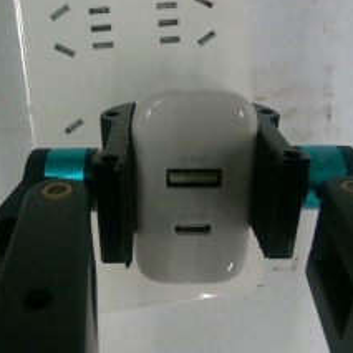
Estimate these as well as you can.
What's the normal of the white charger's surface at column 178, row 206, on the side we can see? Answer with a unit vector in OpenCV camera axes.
x=0.01, y=0.34, z=-0.94

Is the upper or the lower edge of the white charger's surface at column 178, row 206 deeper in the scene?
lower

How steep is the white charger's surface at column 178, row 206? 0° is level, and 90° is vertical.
13 degrees

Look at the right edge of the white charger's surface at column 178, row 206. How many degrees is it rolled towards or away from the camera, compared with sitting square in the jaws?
towards by 2 degrees

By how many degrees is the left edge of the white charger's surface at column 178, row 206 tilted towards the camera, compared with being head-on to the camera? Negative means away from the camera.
1

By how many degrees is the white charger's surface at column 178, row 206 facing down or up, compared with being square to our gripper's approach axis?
up by 2 degrees

